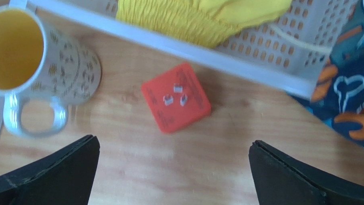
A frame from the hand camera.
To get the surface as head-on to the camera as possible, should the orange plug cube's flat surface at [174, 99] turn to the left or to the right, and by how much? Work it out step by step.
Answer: Normal (right, down, forward): [-0.11, -0.11, -0.99]
Result: Turn it 8° to the right
